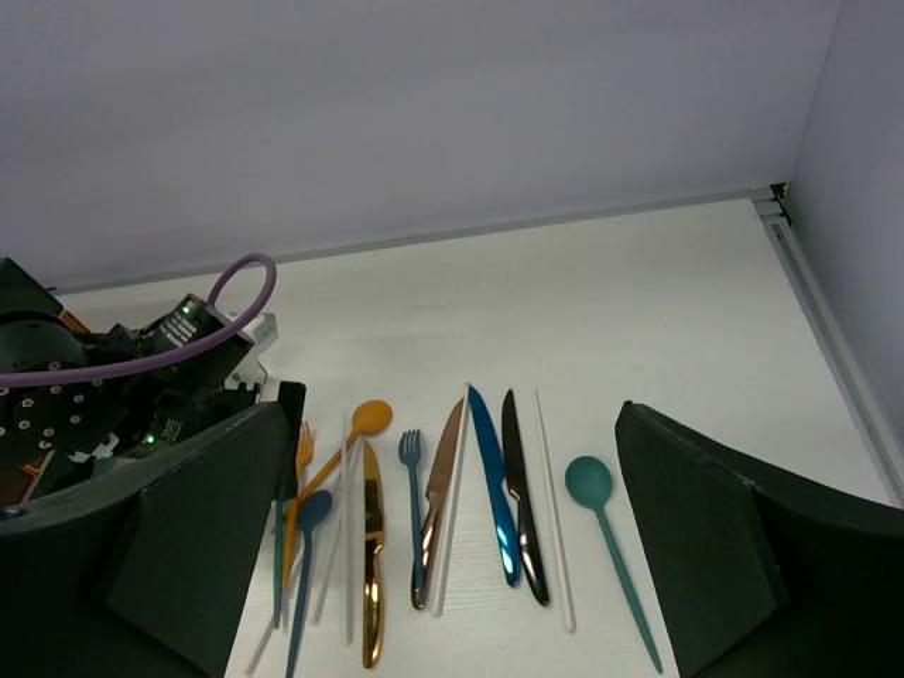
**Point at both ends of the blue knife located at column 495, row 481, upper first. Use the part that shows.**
column 476, row 386 and column 516, row 585

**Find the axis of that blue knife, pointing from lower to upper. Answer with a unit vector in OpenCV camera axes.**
x=-0.13, y=-0.75, z=0.65

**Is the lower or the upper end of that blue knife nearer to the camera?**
lower

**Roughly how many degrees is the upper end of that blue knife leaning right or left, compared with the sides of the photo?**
11 deg left

